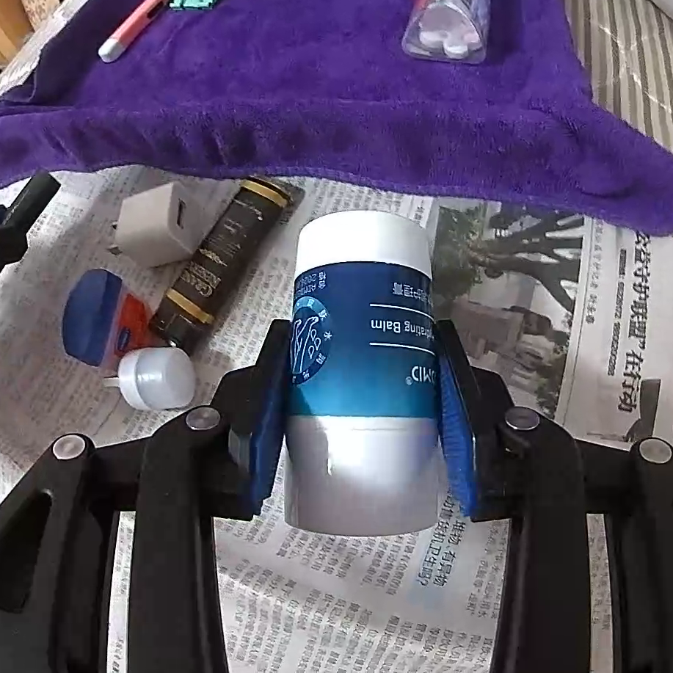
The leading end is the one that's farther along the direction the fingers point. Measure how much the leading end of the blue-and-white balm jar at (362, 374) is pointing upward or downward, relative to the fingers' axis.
upward by 48 deg
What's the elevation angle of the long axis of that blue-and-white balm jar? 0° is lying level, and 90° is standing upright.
3 deg
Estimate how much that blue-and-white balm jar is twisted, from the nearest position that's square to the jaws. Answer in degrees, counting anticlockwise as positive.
2
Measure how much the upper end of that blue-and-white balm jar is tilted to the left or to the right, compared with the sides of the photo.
to the left by 1 deg
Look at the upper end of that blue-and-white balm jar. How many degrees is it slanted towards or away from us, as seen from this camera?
away from us by 9 deg
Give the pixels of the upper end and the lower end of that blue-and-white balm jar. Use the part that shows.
(359, 211) and (366, 535)
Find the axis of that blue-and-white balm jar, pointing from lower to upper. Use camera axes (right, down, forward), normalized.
[0.00, -0.98, 0.22]
